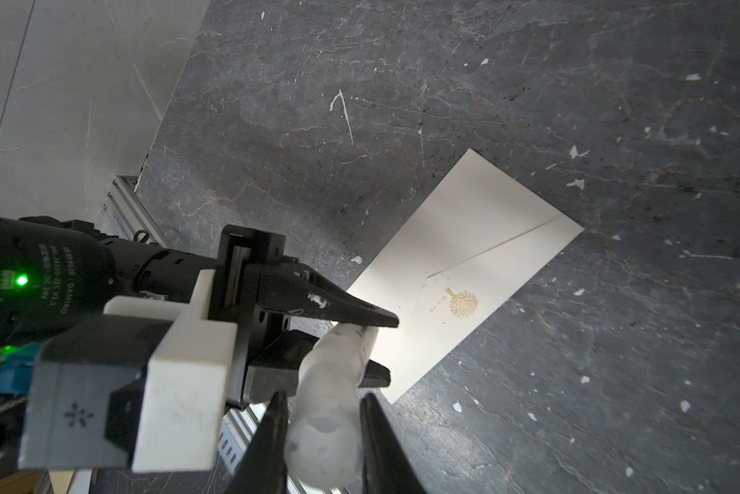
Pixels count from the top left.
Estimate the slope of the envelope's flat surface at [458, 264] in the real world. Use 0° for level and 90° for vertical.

1°

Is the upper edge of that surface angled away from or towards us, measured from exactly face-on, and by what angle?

2° away

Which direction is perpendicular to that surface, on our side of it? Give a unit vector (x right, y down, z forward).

x=-0.35, y=-0.09, z=-0.93

